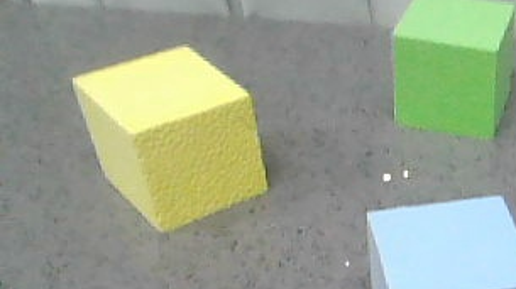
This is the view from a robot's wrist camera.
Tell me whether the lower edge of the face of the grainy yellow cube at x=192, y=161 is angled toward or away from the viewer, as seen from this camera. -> away
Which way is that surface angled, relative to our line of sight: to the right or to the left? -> right
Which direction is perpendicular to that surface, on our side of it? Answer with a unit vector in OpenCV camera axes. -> [0.49, 0.44, -0.75]
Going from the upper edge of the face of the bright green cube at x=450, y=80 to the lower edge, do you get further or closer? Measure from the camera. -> further
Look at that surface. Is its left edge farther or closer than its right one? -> farther
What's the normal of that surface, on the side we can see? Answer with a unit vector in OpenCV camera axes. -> [-0.38, 0.56, -0.74]
